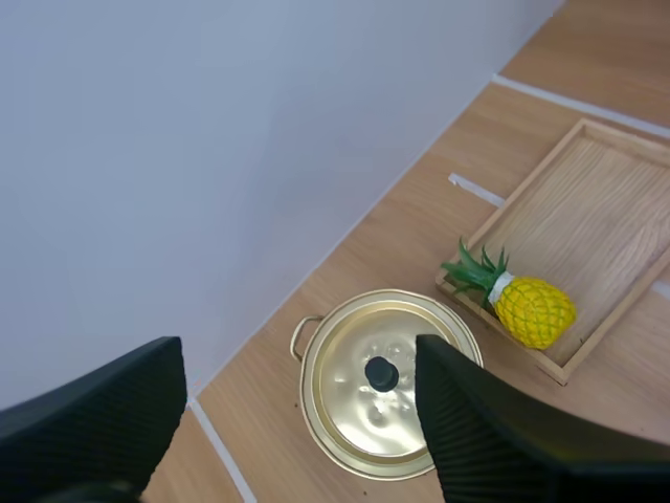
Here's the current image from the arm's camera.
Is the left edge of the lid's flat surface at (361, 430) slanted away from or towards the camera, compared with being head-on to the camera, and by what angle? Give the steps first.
Normal (right, down, forward): x=-0.38, y=-0.43, z=-0.82
Result: away from the camera by 19 deg
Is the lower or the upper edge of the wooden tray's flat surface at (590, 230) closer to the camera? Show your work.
Normal (right, down, forward): x=-0.40, y=-0.44, z=-0.80
Result: the lower edge
